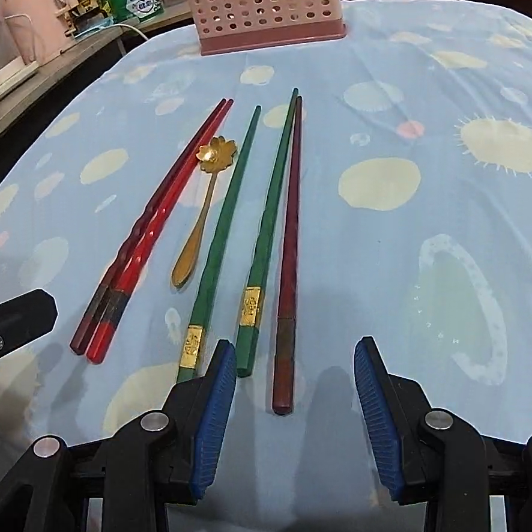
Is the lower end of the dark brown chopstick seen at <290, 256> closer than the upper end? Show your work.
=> Ends: lower <281, 415>; upper <298, 97>
Axis, upper to lower (right, down, forward): x=-0.08, y=0.78, z=-0.62
Result: yes
